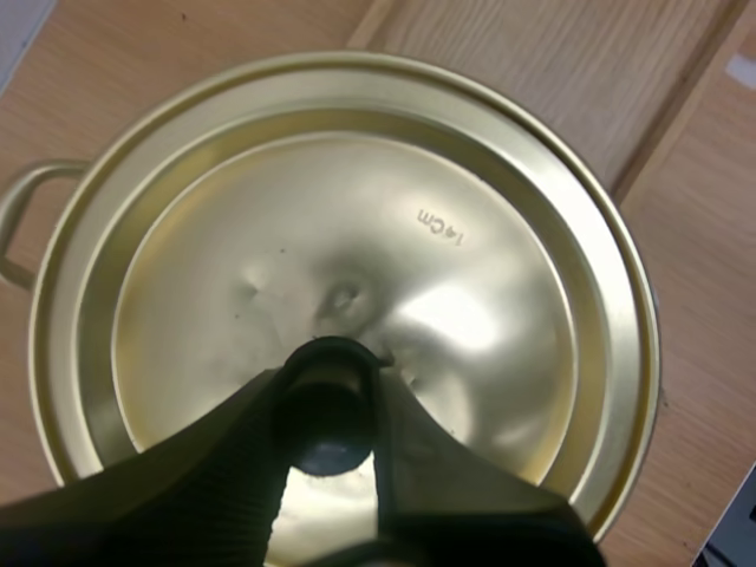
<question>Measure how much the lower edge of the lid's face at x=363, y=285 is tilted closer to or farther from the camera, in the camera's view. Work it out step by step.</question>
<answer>Normal (right, down, forward): x=-0.04, y=0.13, z=-0.99
Result: 8° farther.</answer>
